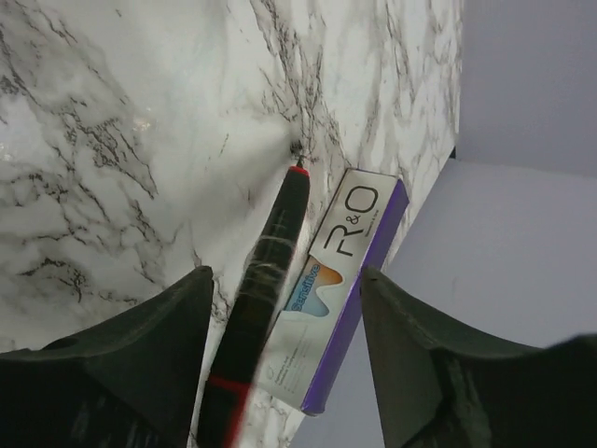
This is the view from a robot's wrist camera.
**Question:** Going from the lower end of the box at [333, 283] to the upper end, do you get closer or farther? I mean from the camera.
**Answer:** farther

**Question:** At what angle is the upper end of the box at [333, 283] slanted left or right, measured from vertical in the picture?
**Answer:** 22° right

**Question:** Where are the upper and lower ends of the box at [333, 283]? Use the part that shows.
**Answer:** [379, 171] and [284, 402]

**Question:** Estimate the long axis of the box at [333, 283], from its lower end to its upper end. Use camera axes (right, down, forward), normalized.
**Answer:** x=0.40, y=-0.88, z=0.26

